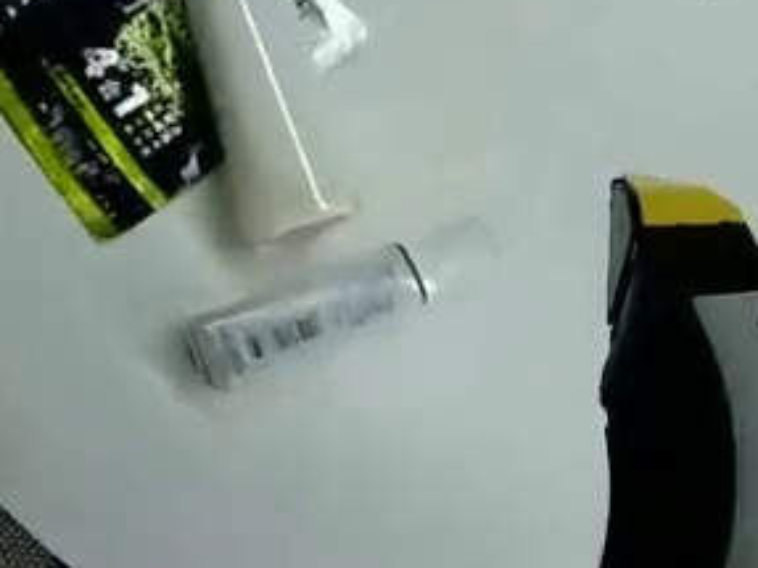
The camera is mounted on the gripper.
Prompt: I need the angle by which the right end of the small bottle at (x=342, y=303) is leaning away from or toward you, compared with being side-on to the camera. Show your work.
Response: Ends: right (x=490, y=234); left (x=188, y=353)
Axis, left to right (right, down, forward): x=0.82, y=-0.36, z=0.45
Result: Away from me by 25°

